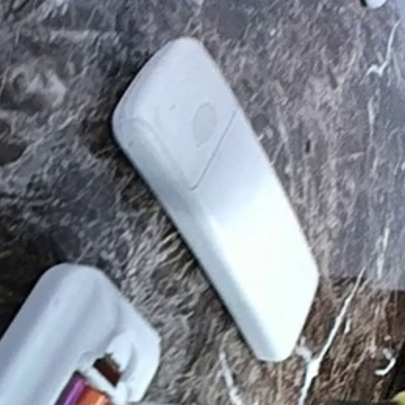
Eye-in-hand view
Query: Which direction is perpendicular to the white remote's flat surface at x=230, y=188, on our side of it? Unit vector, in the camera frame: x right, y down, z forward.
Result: x=0.80, y=-0.07, z=-0.59
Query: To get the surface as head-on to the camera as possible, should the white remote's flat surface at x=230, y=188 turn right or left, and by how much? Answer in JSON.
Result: {"turn": "left", "degrees": 57}
